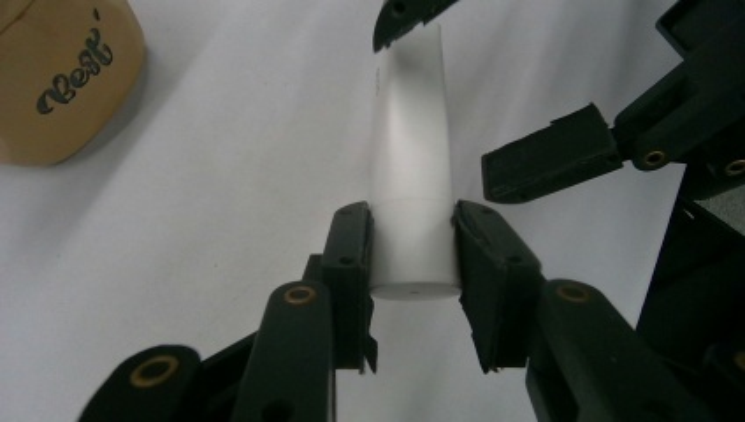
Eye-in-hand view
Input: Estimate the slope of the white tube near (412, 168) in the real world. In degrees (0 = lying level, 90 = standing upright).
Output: 10 deg
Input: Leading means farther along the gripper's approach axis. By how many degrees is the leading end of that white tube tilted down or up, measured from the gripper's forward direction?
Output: 51 deg up
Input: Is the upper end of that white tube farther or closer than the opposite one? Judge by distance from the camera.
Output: Farther
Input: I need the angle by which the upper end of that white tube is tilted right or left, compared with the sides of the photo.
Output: 2 deg left
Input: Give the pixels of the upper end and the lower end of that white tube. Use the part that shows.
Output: (407, 26) and (416, 299)
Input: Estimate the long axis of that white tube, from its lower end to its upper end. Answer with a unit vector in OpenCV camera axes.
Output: [0.01, -0.93, 0.37]
